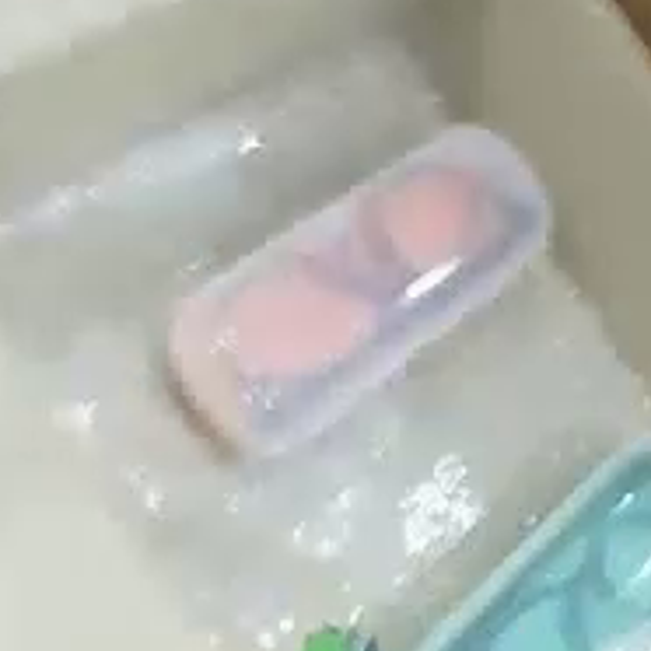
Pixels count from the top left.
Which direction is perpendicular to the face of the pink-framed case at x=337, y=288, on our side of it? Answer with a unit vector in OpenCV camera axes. [0.35, -0.18, -0.92]
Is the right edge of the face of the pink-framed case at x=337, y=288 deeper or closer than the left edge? deeper
